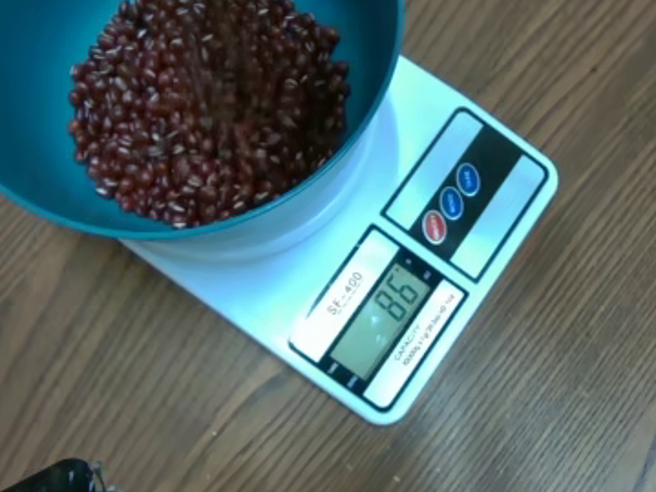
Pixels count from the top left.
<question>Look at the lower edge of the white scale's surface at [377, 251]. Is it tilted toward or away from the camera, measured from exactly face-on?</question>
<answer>toward</answer>
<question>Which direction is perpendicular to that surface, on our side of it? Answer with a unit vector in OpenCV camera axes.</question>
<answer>x=0.01, y=-0.19, z=-0.98</answer>
